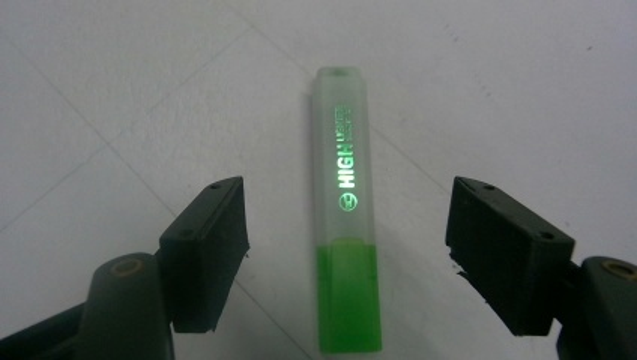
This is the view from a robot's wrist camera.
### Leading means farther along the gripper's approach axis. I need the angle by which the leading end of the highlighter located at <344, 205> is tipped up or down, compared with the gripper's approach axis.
58 degrees up

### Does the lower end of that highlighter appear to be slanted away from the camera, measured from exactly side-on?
No

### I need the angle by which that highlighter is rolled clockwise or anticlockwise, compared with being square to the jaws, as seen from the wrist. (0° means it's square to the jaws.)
2 degrees anticlockwise

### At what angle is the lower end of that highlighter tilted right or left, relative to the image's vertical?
2 degrees right

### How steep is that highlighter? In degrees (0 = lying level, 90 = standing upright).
1 degree

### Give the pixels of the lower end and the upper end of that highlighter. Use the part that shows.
<351, 353> and <338, 67>

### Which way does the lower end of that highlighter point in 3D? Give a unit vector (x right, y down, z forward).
[0.02, 0.97, -0.25]

